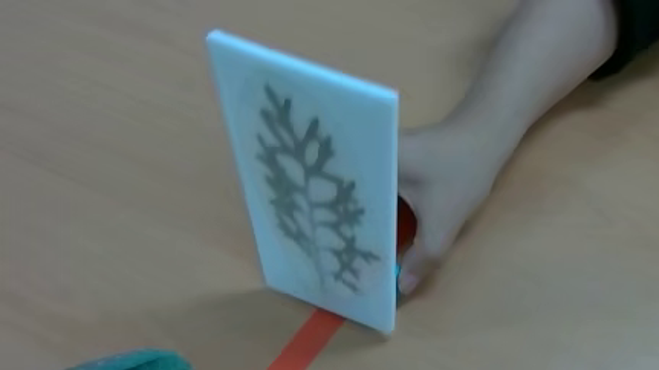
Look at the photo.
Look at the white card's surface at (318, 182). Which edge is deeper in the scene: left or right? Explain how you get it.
Normal (right, down, forward): (-0.54, 0.53, -0.66)
Result: left
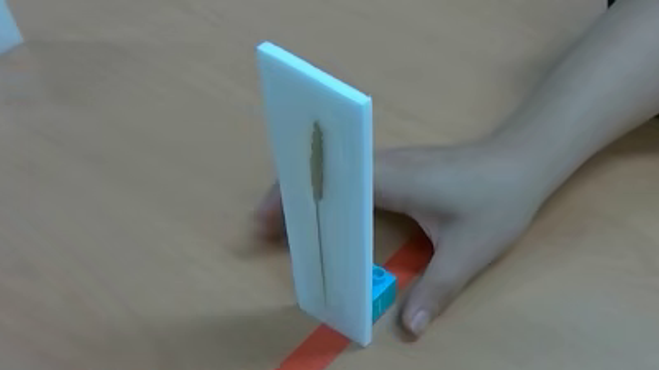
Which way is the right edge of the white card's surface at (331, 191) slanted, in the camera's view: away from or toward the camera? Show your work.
Normal (right, down, forward): (-0.62, 0.52, -0.59)
Result: toward
